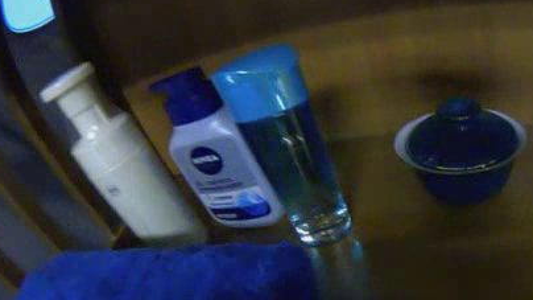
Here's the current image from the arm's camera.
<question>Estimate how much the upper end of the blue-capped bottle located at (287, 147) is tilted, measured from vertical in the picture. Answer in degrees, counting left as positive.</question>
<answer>24</answer>
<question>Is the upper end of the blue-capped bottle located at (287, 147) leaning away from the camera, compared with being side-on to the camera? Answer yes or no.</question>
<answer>No</answer>
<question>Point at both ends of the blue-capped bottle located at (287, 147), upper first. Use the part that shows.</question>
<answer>(248, 54) and (332, 241)</answer>
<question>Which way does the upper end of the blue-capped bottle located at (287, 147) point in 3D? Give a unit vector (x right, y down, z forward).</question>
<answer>x=-0.37, y=-0.80, z=-0.48</answer>
